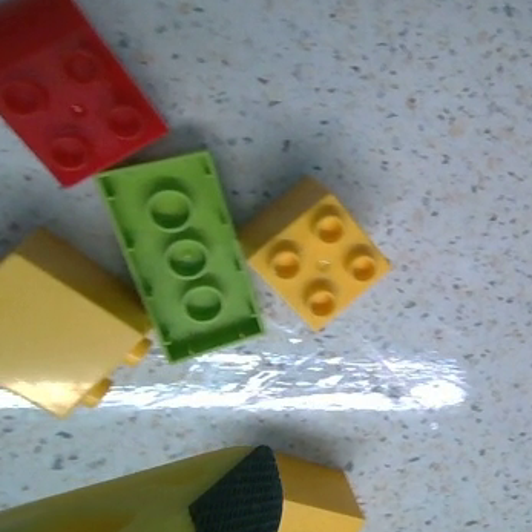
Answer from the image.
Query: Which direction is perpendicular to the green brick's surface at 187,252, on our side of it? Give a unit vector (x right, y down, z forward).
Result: x=0.09, y=0.25, z=-0.96
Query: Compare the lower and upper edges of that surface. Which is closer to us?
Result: The upper edge.
